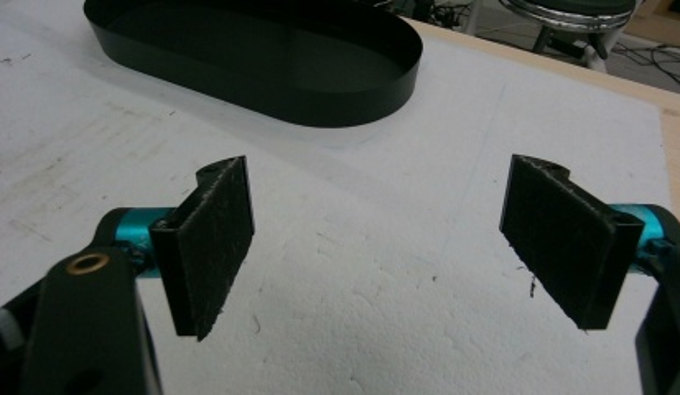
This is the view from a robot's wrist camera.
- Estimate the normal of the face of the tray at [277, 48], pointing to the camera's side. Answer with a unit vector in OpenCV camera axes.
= [0.04, -0.65, -0.76]
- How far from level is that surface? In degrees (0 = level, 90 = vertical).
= 1°
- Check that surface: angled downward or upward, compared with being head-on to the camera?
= Up
